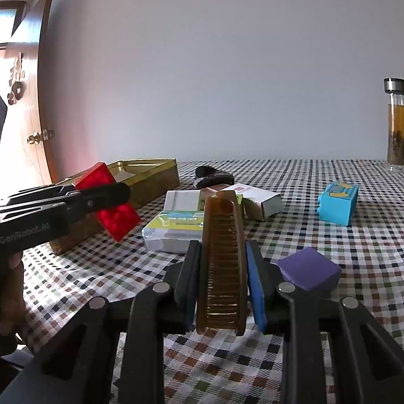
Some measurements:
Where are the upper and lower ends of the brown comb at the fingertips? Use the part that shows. <222, 190> and <223, 335>
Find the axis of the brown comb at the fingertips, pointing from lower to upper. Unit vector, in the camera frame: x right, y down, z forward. x=0.07, y=-0.70, z=0.71
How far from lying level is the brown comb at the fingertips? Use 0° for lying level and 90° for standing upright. 21°
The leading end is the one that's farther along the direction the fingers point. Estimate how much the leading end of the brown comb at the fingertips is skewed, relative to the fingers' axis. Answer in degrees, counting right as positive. 0
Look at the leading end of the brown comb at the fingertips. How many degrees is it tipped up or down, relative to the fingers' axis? up by 26°
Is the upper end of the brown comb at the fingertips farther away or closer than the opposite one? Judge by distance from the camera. farther away
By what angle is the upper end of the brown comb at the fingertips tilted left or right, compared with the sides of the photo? 0°
